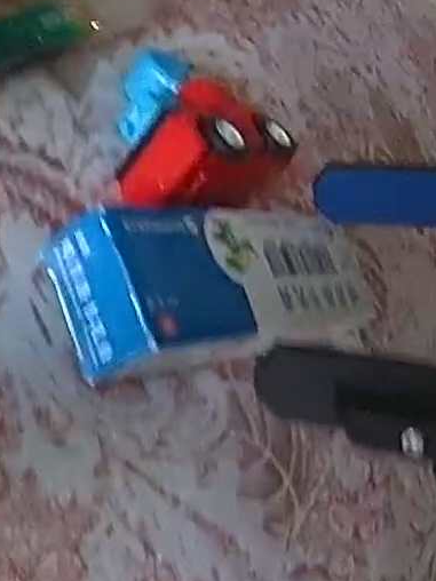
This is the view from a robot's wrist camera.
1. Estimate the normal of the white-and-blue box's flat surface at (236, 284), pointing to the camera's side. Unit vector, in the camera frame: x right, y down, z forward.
(0.72, -0.29, -0.63)
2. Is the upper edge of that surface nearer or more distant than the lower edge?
More distant.
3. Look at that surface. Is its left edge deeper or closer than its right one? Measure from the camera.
Closer.
